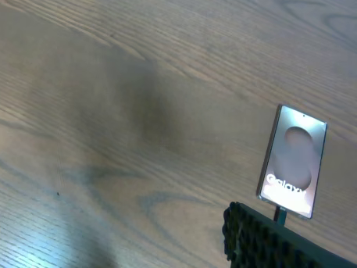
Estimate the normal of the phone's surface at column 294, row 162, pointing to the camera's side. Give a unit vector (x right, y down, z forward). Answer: (0.32, -0.30, -0.90)
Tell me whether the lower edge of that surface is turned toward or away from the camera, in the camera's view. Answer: toward
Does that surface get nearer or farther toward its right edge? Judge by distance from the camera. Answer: farther
